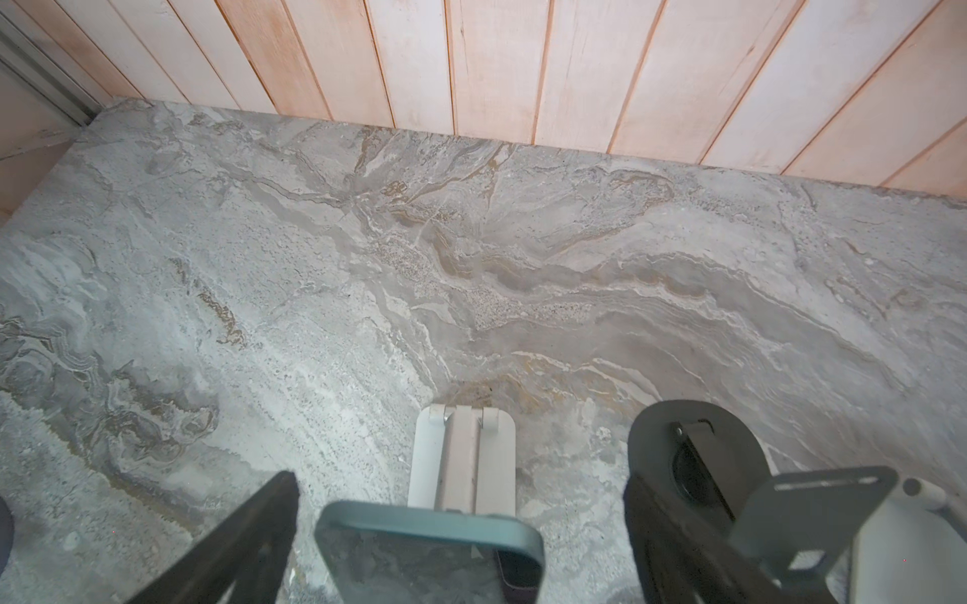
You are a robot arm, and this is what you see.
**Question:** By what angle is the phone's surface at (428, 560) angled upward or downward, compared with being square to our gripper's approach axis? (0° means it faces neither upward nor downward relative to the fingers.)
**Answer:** Downward by 3°.

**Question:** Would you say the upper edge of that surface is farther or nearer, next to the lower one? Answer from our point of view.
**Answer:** Nearer.

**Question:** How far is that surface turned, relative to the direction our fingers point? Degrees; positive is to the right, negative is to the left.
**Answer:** -6

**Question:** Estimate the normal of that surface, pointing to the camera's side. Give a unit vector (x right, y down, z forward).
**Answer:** [-0.04, 0.50, -0.86]

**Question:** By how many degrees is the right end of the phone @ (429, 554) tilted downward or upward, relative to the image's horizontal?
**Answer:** Downward by 4°.

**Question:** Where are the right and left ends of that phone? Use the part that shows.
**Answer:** (544, 561) and (311, 546)

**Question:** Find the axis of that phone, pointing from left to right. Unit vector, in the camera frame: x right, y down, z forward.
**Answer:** [1.00, -0.04, -0.07]

